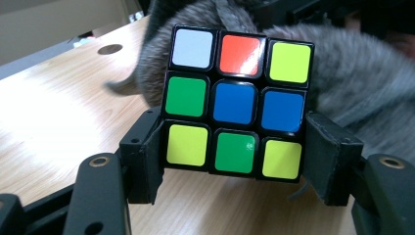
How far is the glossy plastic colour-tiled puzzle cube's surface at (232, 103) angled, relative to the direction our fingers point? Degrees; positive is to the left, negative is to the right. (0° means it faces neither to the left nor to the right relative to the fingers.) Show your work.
Normal (right, down, forward): (-0.07, -0.08, -0.99)
Fingers: (0.00, -0.30, 0.95)
Result: 4
